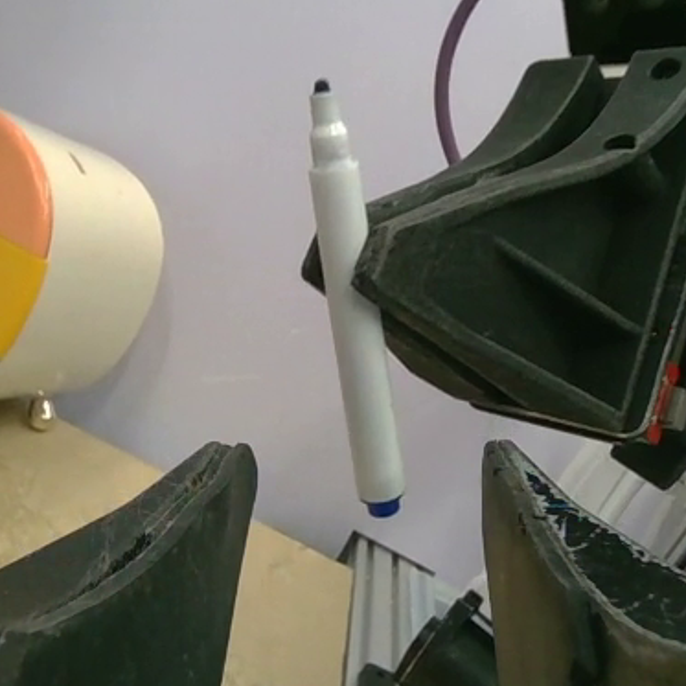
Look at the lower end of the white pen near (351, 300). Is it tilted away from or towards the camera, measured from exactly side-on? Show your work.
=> Ends: lower (384, 517); upper (319, 80)
Axis, upper to lower (right, down, forward): [0.14, 0.92, 0.36]
Result: Away.
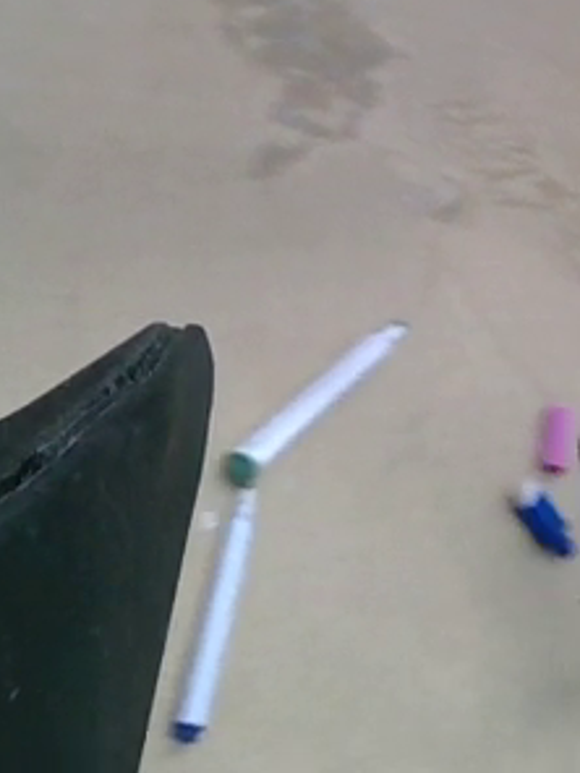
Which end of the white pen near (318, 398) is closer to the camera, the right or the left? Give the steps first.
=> Ends: left (227, 477); right (404, 323)
Axis, right to left (right, down, forward): [-0.61, 0.50, -0.62]
Result: Left.
